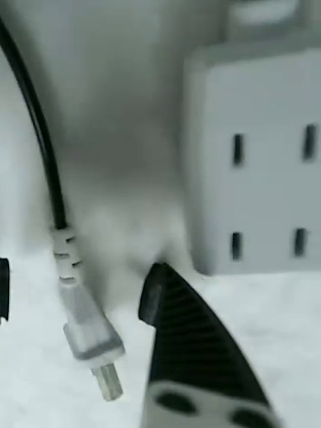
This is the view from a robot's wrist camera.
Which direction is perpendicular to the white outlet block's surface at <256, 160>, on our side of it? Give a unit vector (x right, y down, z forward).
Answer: [0.03, 0.40, -0.92]
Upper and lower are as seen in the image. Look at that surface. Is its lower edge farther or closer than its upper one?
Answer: farther
